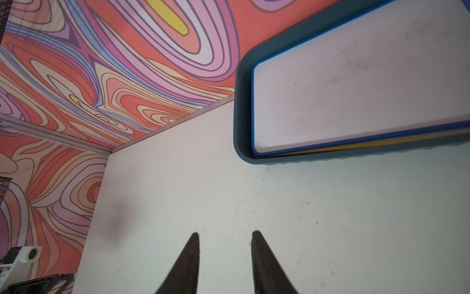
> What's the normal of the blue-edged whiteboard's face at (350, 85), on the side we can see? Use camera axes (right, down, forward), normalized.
[-0.50, -0.31, -0.81]
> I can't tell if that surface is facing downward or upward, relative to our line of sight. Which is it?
Up.
